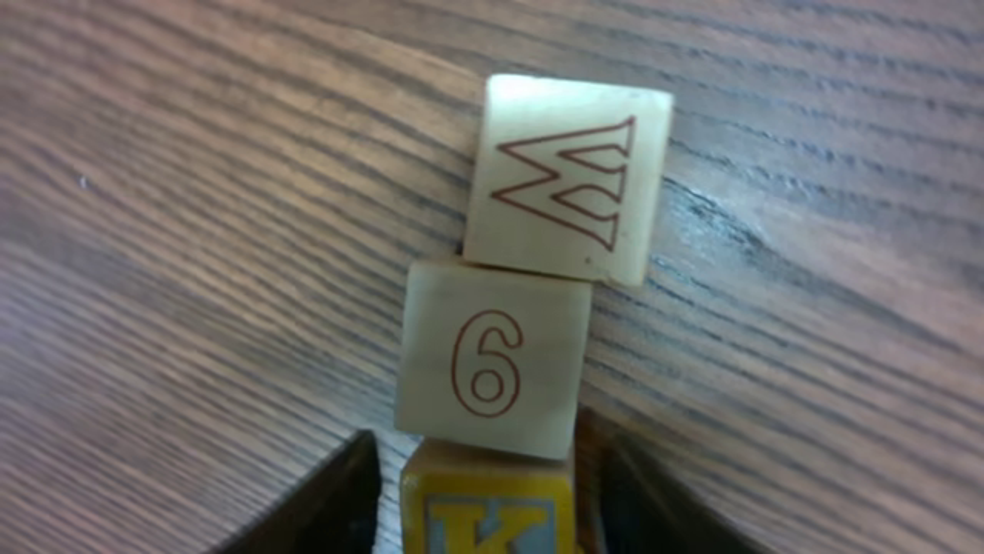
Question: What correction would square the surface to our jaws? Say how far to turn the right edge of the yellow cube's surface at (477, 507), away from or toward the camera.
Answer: turn it 6° away from the camera

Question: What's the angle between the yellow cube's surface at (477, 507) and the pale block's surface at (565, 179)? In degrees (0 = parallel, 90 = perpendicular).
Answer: 4°

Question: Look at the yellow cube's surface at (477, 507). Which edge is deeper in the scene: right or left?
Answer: left

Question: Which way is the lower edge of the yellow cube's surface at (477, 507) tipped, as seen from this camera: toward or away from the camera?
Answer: away

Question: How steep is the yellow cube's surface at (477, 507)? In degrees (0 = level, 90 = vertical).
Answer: 3°

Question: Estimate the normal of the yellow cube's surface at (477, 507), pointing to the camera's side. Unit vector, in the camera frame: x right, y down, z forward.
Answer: [-0.10, 0.09, -0.99]

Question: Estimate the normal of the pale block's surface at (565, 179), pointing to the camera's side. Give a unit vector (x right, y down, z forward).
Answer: [-0.16, 0.06, -0.99]

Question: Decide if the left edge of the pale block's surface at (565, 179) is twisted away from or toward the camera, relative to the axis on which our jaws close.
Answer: away

